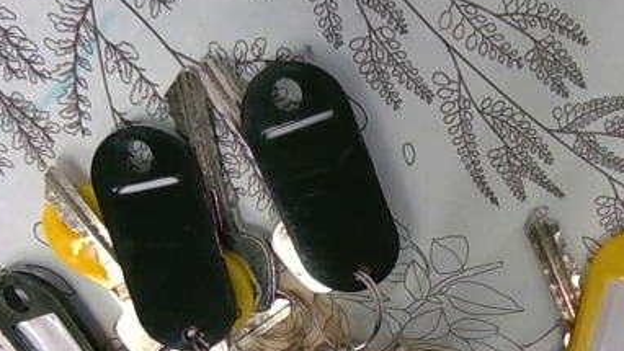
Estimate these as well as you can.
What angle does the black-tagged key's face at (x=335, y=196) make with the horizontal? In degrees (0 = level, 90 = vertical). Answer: 3°
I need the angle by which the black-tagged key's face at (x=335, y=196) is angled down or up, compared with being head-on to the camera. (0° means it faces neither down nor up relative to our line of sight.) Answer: 15° down
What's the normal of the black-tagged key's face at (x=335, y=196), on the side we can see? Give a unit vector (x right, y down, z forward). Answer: x=-0.16, y=0.22, z=-0.96
